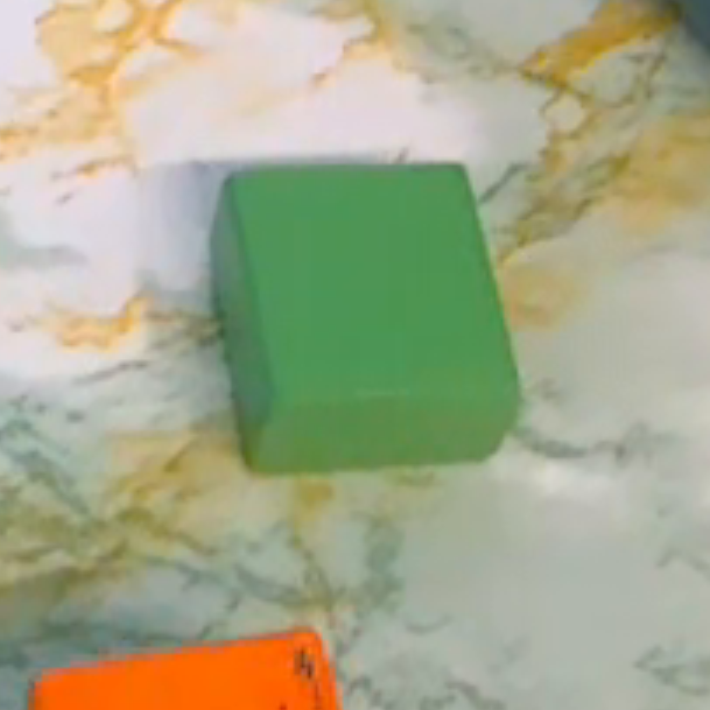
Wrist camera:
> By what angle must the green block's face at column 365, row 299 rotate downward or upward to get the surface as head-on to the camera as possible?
turn it down by 33°
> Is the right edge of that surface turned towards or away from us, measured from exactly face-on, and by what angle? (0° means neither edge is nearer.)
away by 16°
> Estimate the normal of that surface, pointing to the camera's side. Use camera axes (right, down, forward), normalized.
x=0.24, y=-0.51, z=-0.83
